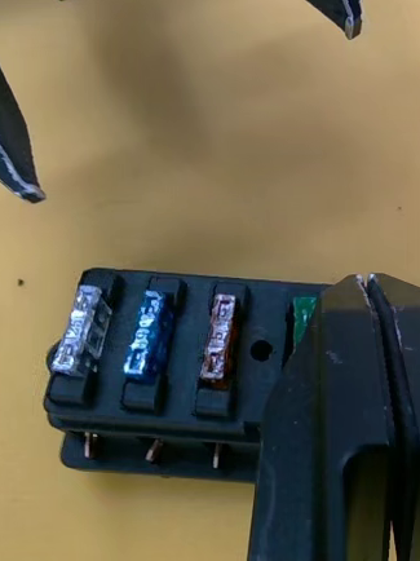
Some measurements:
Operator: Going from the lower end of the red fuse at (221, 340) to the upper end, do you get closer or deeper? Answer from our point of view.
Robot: Deeper.
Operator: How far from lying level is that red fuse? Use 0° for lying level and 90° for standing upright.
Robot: 7°.
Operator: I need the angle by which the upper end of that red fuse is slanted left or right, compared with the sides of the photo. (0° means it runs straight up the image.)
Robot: Right by 10°.
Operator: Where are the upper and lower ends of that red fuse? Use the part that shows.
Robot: (229, 294) and (213, 387)
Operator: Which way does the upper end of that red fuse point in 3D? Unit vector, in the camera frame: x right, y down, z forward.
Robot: [0.17, -0.90, 0.40]
